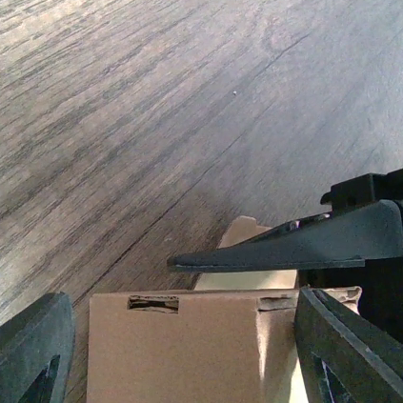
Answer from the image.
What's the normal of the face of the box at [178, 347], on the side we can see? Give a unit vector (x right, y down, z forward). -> [-0.75, -0.06, -0.66]
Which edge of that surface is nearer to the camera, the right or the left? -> the right edge
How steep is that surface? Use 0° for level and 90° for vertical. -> 90°
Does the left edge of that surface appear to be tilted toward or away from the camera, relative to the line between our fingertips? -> away from the camera
